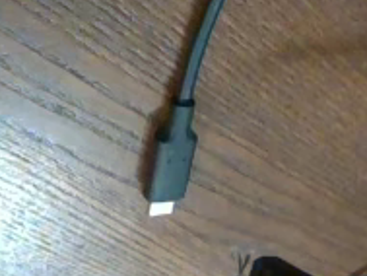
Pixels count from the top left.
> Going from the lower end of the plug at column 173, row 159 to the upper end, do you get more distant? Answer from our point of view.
No
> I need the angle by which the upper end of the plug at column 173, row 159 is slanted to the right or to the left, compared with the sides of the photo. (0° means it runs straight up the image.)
Right by 12°
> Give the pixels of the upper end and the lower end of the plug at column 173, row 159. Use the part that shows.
column 186, row 100 and column 160, row 219
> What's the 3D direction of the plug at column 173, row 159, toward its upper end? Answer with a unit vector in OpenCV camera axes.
(0.18, -0.78, -0.60)
